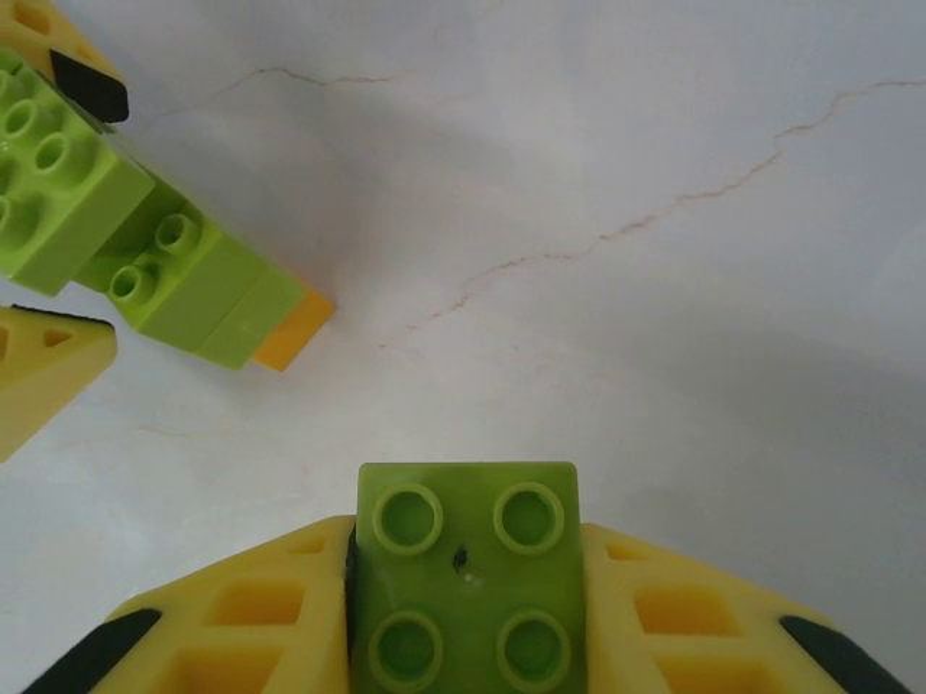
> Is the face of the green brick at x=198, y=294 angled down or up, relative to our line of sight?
down
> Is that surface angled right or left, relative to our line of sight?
right
